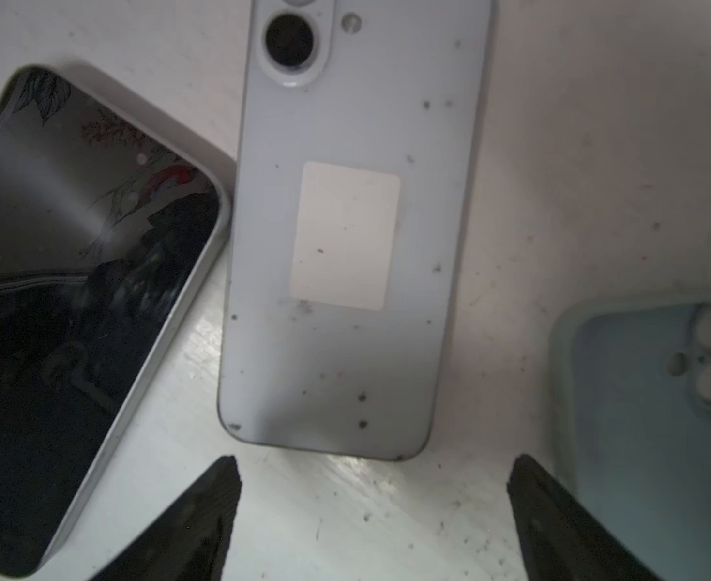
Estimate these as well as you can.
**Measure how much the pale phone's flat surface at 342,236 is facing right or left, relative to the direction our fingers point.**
Right by 1 deg

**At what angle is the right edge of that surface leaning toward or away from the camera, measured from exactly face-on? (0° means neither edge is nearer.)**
Toward by 4 deg

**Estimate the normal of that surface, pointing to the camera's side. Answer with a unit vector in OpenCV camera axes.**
[-0.03, 0.09, -1.00]

